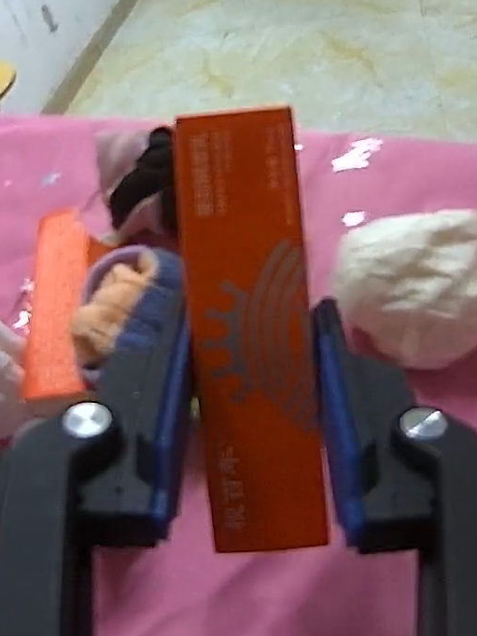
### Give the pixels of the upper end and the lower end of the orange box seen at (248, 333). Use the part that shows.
(223, 113) and (274, 551)

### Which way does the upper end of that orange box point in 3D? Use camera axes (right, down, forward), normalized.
[-0.11, -0.98, -0.13]

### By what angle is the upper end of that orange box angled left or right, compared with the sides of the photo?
left by 7 degrees

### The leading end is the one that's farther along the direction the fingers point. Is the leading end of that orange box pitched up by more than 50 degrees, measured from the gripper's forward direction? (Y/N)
Y

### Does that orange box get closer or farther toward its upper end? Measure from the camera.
closer

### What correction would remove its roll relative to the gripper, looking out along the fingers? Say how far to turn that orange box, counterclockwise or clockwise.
turn it clockwise by 7 degrees

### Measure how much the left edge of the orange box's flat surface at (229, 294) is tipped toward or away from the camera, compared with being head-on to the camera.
away by 2 degrees

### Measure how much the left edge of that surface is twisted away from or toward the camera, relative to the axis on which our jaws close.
0 degrees

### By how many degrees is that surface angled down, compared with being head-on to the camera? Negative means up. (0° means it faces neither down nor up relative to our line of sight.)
5

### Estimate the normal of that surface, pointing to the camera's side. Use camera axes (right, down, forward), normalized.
[-0.02, 0.14, -0.99]

